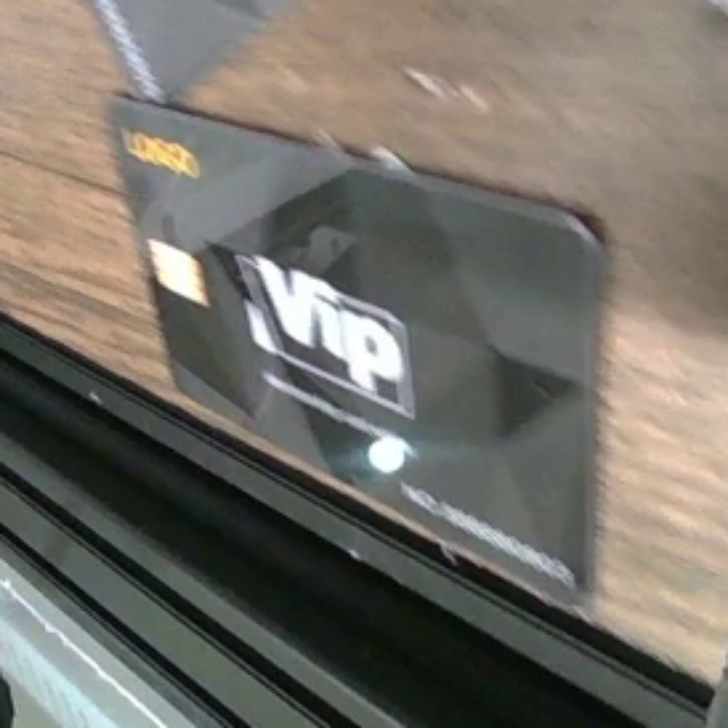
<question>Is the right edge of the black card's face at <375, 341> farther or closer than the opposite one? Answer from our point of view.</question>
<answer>closer</answer>
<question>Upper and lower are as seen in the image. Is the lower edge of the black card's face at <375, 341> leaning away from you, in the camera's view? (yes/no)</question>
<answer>yes</answer>
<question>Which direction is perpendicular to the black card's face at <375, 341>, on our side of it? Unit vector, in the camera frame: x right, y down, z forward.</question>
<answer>(-0.69, 0.45, -0.57)</answer>
